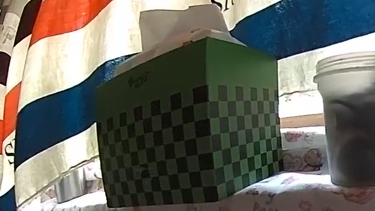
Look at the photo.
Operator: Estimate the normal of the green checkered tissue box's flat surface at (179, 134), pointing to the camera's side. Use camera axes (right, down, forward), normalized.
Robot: (-0.66, 0.01, -0.75)
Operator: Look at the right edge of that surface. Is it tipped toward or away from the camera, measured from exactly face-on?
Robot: Toward
